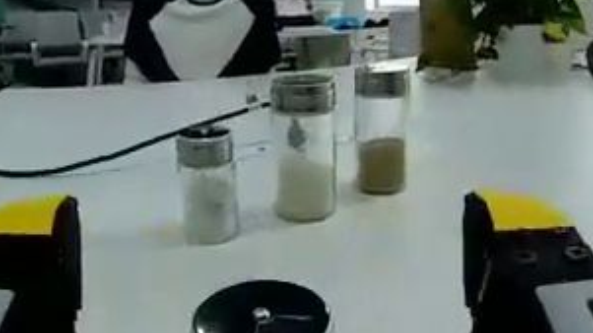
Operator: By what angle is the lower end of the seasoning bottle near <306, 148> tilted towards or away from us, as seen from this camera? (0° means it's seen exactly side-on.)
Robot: Away from us by 20 degrees.
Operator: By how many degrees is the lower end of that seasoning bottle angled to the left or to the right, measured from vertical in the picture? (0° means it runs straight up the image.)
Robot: To the right by 2 degrees.
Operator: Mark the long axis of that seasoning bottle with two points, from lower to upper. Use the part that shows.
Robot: <308, 221> and <302, 74>
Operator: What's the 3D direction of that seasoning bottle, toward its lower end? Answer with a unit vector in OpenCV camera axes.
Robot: (0.05, 0.93, 0.37)
